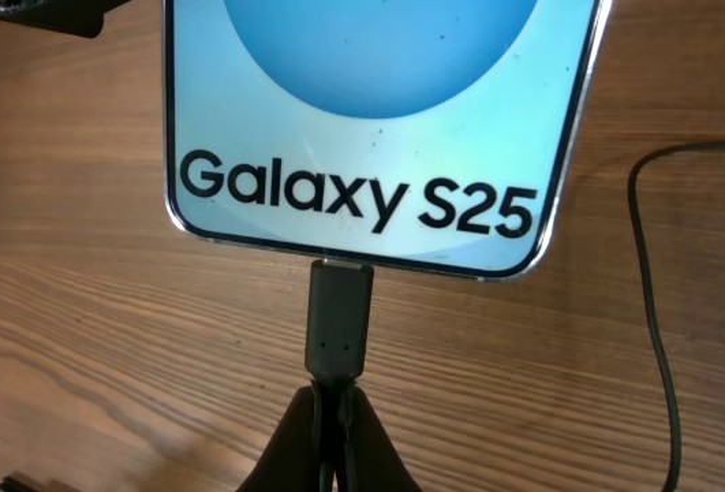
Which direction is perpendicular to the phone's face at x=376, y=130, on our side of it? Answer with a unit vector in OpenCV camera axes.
(-0.15, 0.25, -0.96)
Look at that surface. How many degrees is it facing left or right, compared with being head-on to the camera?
7° left
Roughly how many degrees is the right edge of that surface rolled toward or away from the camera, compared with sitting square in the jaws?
12° toward
